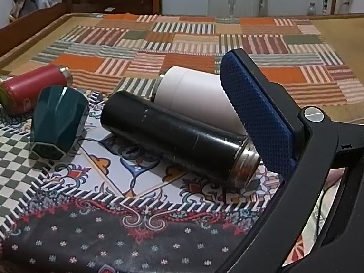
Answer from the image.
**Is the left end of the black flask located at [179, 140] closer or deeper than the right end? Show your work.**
Ends: left [105, 102]; right [255, 170]
Axis, right to left (right, down, forward): [-0.83, -0.41, 0.36]
Result: Deeper.

